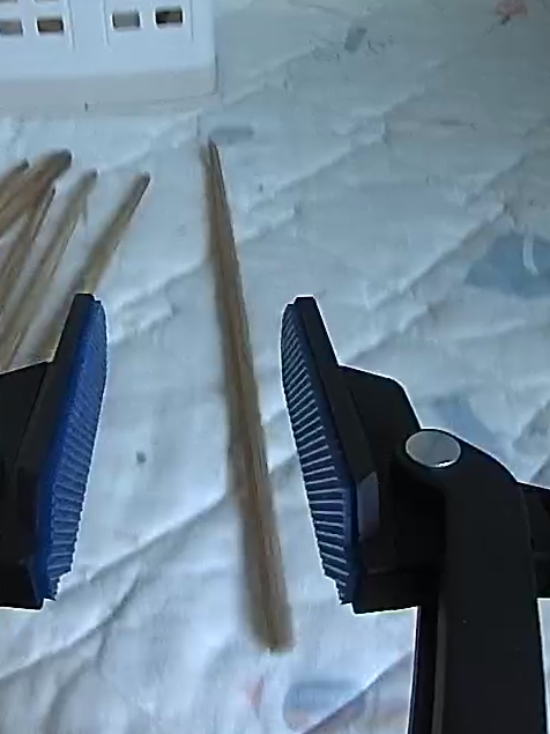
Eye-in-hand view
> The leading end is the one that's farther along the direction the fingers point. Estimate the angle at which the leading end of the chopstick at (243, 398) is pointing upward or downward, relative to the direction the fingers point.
upward by 19 degrees
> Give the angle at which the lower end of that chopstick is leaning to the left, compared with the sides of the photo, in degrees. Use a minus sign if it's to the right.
-7
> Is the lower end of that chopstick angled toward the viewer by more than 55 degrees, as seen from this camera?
no
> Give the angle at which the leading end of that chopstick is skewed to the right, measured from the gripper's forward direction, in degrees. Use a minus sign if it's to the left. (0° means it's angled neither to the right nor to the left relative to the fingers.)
-3
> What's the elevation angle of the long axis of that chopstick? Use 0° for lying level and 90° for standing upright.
0 degrees
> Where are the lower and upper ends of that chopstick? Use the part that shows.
(275, 652) and (208, 141)
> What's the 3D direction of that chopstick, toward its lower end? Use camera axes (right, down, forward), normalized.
[0.14, 0.79, -0.60]
